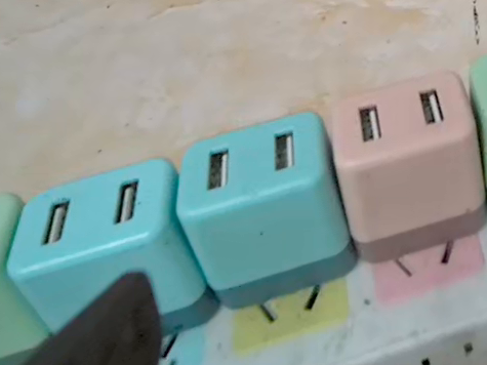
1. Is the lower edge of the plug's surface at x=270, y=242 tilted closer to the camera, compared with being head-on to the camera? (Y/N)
N
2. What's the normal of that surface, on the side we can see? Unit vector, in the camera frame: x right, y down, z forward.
(0.01, 0.77, -0.63)
